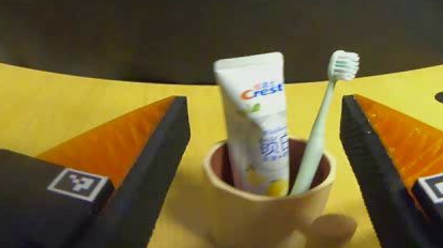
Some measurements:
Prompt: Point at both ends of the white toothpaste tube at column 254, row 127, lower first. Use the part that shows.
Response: column 265, row 197 and column 245, row 55

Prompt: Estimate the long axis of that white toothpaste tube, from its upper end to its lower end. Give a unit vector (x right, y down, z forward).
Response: x=0.11, y=0.91, z=0.40

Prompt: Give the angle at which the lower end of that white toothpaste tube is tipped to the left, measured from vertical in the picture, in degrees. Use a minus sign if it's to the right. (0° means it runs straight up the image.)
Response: -8

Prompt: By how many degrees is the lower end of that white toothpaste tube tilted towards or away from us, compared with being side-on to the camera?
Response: away by 26 deg

